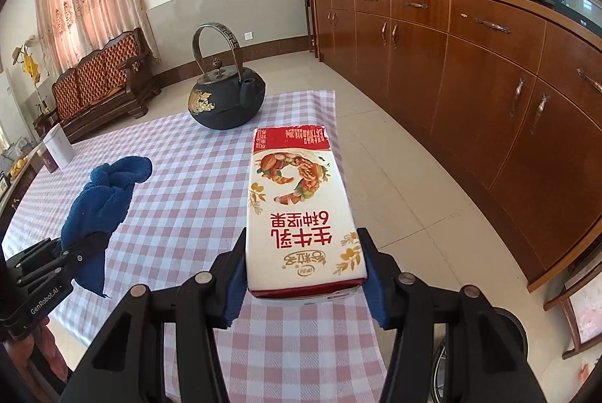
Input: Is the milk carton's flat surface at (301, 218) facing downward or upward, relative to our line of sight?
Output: Up
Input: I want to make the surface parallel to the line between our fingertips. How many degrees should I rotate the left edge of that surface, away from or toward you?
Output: 0°
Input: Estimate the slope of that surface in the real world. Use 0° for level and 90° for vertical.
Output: 9°
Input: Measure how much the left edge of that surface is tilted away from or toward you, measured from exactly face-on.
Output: 0°
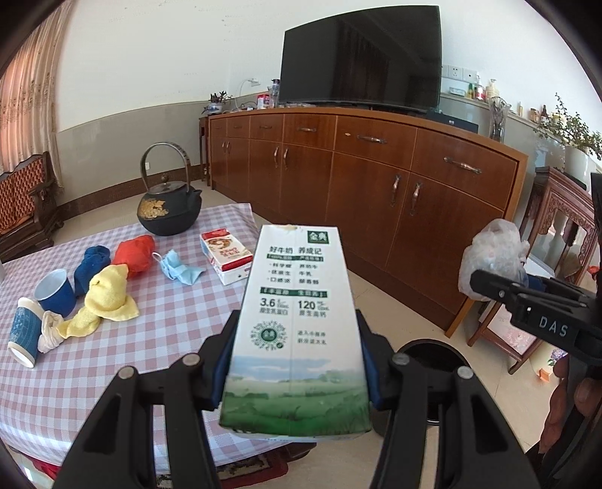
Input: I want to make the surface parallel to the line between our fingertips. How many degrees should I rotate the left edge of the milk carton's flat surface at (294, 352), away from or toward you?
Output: Turn it 2° away from me
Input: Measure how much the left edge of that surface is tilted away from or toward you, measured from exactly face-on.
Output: 3° toward
